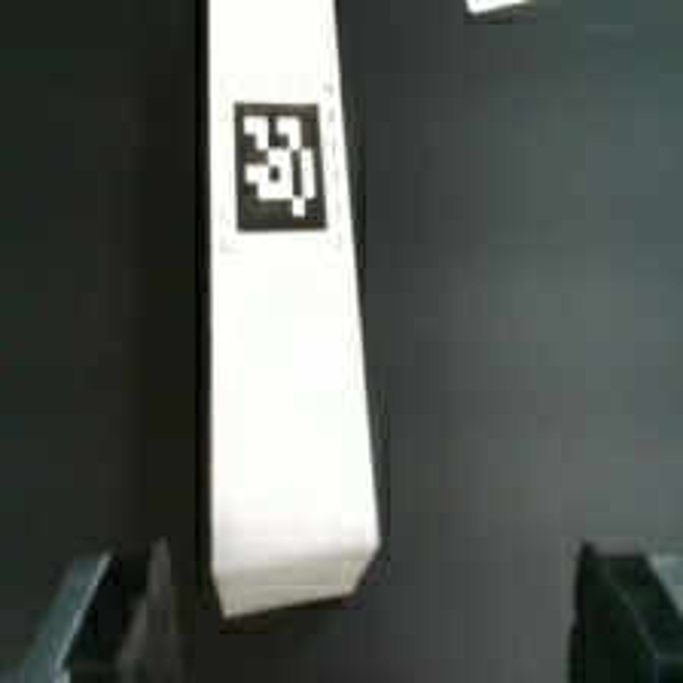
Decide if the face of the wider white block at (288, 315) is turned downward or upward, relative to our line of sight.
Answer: up
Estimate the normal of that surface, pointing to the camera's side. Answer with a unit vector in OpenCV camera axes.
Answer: x=0.13, y=-0.44, z=-0.89
